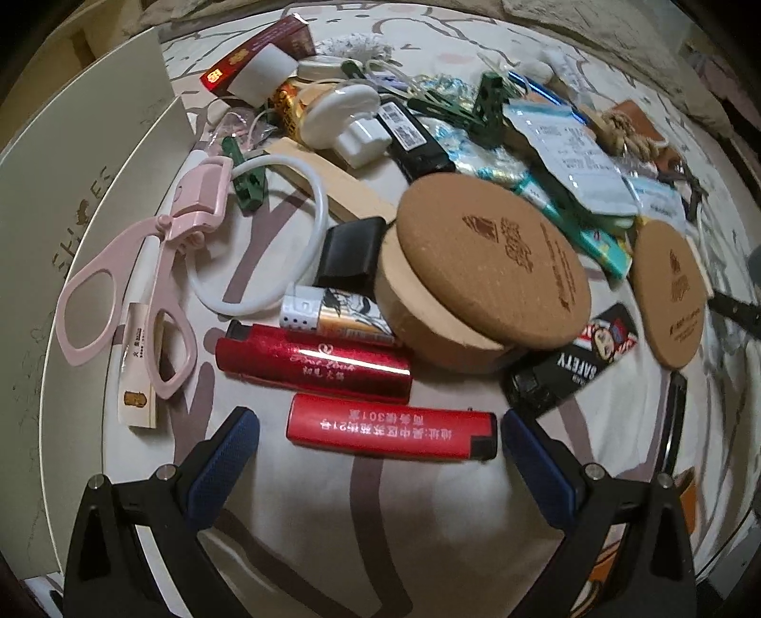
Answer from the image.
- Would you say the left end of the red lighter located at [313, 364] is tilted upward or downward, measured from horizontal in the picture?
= up
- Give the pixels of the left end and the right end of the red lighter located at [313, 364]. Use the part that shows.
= [216, 341] and [411, 383]
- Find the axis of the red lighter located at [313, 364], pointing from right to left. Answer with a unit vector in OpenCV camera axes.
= (-0.98, -0.19, 0.00)
